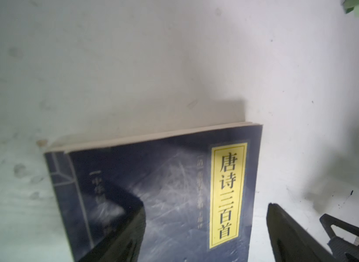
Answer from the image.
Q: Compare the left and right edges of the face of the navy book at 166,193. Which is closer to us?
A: The left edge
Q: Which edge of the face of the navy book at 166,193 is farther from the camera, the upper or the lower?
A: The lower edge
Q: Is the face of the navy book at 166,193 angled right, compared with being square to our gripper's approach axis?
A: Yes
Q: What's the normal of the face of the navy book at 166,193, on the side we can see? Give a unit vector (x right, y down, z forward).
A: (0.27, 0.27, -0.92)
